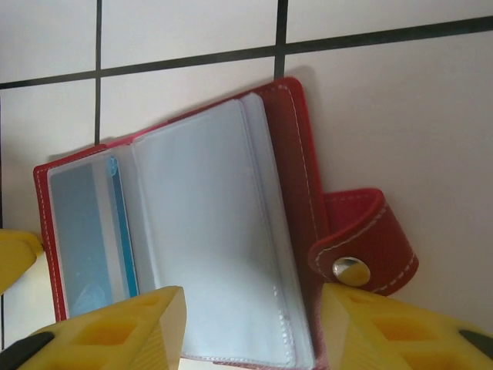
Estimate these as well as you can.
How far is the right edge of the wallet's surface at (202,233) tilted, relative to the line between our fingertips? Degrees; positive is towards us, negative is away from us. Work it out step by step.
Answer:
Normal (right, down, forward): (-0.43, 0.02, -0.90)
Line between the fingertips: (1.00, -0.02, -0.01)
Result: 25
